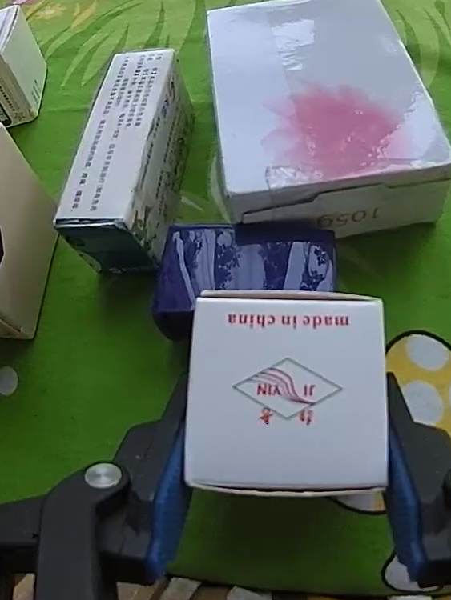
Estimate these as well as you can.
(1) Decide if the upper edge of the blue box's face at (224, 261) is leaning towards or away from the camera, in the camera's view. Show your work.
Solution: Normal (right, down, forward): [-0.14, -0.40, -0.90]
Result: Away
